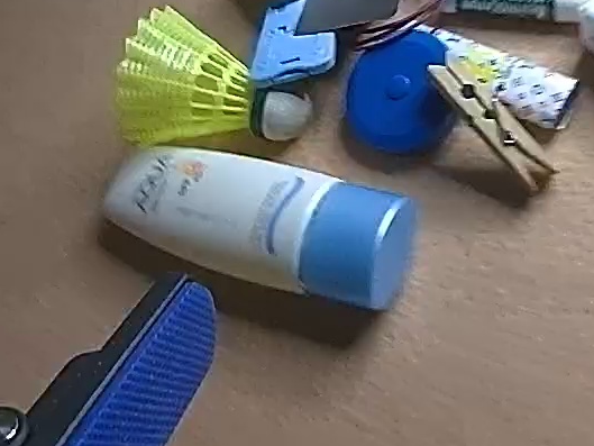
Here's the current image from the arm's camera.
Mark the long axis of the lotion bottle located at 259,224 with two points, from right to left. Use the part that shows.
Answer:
413,262 and 108,179
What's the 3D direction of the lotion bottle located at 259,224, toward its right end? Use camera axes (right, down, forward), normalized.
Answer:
x=0.82, y=0.19, z=-0.54
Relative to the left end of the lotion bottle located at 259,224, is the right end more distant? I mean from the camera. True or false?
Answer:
False.
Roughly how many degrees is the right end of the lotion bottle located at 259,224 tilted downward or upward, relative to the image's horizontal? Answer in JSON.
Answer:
{"direction": "down", "degrees": 15}
